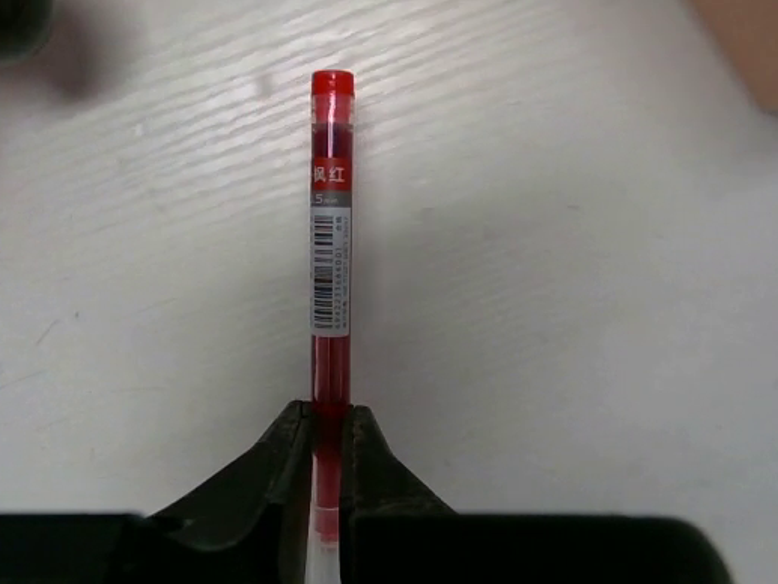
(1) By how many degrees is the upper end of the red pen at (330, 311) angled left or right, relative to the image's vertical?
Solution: right by 1 degree
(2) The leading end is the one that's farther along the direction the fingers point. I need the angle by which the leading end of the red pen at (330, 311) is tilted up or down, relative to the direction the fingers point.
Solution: up by 54 degrees
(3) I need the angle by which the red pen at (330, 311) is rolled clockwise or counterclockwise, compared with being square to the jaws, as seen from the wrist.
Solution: clockwise by 2 degrees
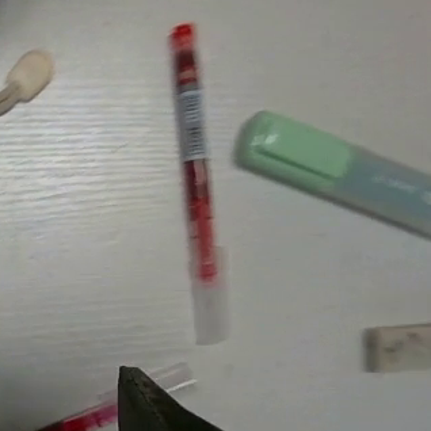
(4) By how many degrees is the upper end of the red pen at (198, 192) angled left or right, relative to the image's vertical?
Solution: left by 5 degrees
